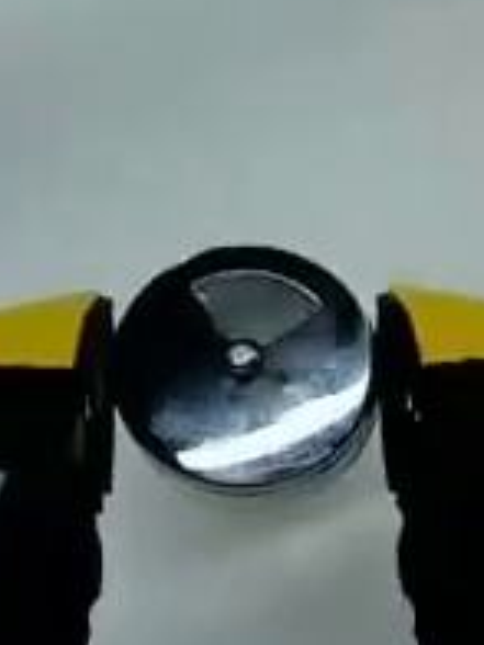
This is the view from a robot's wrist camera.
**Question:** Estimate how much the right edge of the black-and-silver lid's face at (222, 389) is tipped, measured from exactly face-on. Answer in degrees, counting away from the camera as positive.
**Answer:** -2

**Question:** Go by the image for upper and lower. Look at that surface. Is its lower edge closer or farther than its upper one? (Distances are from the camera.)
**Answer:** closer

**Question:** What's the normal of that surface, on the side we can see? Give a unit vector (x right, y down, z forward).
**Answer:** [-0.01, -0.57, -0.82]

